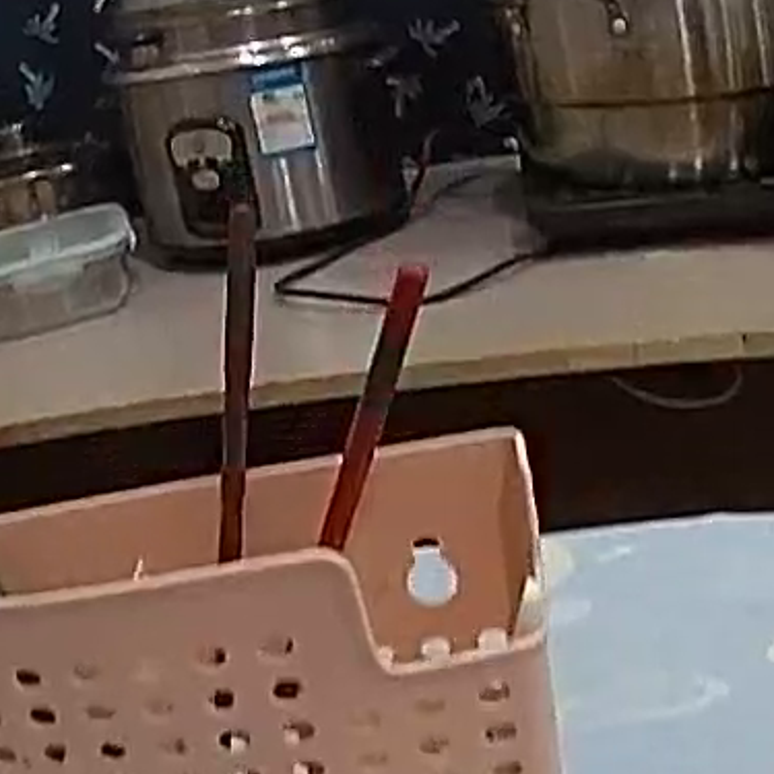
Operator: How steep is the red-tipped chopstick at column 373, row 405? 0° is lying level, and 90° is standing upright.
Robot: 63°
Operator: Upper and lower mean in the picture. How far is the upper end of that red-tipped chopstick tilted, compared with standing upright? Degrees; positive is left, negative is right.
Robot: -26
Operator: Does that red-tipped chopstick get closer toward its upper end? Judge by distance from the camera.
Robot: yes
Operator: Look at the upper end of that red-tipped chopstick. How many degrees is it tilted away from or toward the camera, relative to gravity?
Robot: toward by 2°
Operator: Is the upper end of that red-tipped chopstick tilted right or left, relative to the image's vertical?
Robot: right
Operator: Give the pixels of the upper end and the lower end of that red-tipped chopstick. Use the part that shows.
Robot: column 416, row 261 and column 329, row 550
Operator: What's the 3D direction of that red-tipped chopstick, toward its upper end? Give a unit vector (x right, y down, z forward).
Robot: x=0.28, y=-0.91, z=-0.31
